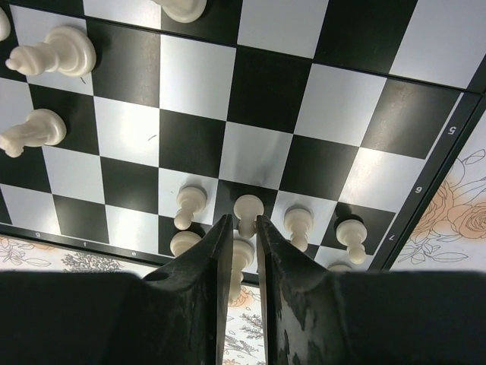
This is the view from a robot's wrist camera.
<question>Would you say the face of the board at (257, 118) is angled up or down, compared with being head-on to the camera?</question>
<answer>Down.</answer>
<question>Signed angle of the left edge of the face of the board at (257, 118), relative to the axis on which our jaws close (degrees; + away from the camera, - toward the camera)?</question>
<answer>5</answer>
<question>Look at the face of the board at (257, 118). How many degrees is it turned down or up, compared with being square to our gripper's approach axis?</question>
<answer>Up by 18 degrees.</answer>
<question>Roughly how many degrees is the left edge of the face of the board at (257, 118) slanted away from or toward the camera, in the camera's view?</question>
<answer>Away by 4 degrees.</answer>
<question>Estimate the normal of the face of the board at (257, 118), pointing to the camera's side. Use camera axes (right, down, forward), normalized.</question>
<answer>[-0.10, 0.51, -0.85]</answer>
